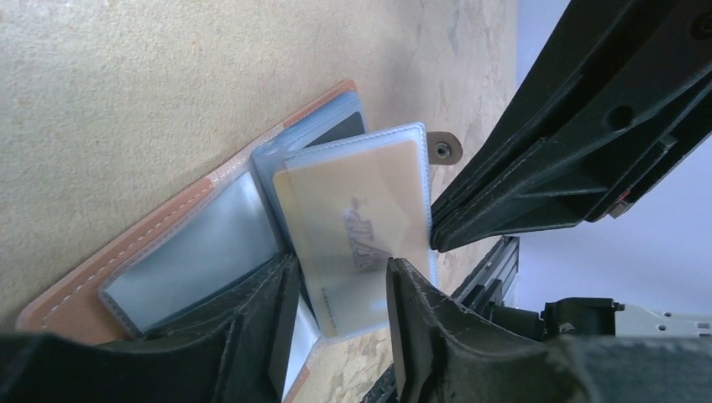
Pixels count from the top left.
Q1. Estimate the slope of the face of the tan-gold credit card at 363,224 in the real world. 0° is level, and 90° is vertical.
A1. 49°

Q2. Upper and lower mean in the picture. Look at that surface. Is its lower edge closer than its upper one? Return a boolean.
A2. False

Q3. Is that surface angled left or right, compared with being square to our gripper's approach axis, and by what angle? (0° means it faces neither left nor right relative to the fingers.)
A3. Right by 12°

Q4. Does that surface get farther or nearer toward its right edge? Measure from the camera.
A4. Farther

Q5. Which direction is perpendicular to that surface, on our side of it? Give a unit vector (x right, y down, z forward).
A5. (0.19, 0.40, -0.90)

